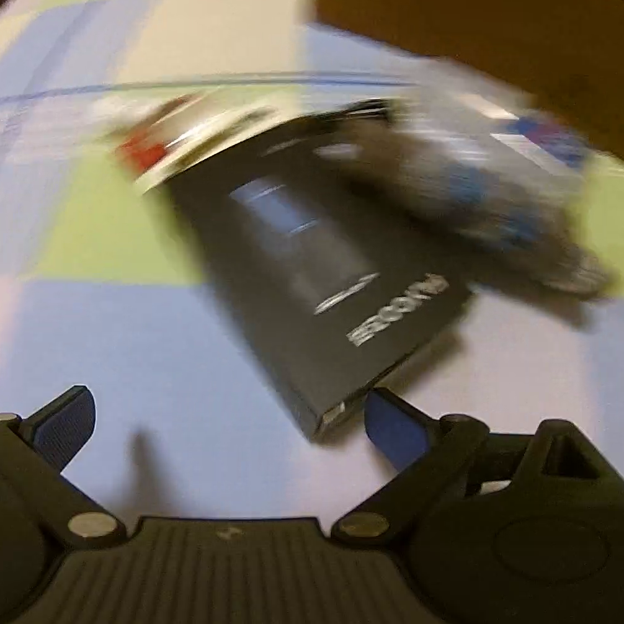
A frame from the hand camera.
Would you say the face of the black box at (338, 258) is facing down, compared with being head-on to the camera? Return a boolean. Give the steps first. Normal (right, down, forward): x=0.00, y=-0.33, z=-0.94
Result: false
